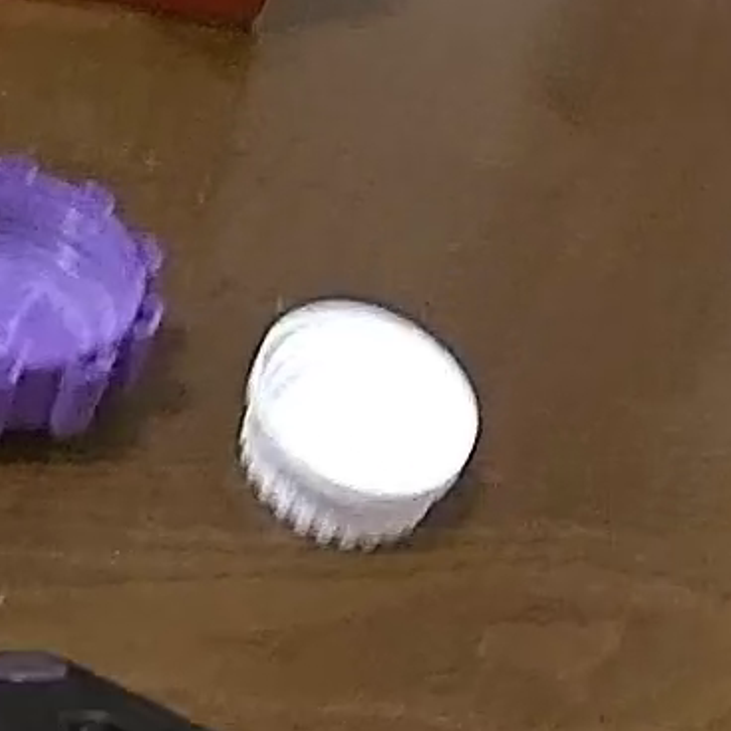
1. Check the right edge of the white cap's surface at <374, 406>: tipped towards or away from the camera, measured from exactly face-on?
Away.
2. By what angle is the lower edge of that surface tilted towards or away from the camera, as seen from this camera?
43° towards.
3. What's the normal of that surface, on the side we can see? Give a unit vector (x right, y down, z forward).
[0.29, -0.67, -0.68]
